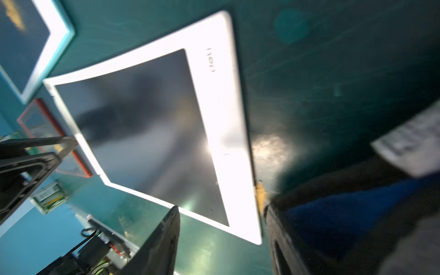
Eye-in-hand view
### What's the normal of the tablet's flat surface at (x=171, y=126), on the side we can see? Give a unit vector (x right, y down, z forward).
x=-0.44, y=0.47, z=-0.76

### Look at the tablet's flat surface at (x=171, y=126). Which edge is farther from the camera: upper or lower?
Lower

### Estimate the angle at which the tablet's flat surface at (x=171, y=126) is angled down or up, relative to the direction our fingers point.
3 deg down

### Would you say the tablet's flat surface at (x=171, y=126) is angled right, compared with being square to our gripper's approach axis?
No

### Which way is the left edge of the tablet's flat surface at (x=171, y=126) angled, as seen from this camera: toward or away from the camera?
Away

